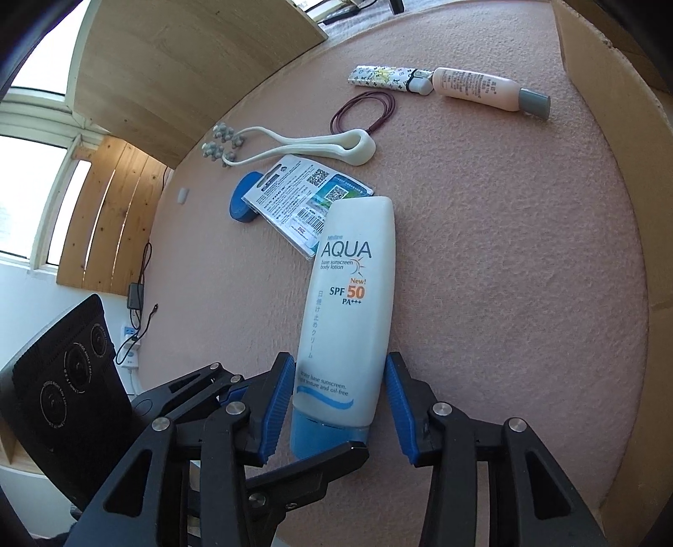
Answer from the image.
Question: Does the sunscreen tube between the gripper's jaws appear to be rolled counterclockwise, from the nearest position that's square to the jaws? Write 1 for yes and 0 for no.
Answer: 0

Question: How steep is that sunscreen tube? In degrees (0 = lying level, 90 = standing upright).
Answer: 5 degrees

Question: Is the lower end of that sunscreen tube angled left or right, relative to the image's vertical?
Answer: Left

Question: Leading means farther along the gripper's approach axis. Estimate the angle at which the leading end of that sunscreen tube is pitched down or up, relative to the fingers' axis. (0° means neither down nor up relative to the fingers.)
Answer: Up by 66 degrees

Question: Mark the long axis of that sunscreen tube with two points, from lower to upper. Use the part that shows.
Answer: <322, 463> and <364, 193>

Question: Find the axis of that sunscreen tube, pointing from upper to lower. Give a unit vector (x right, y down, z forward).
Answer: [-0.16, 0.96, -0.23]

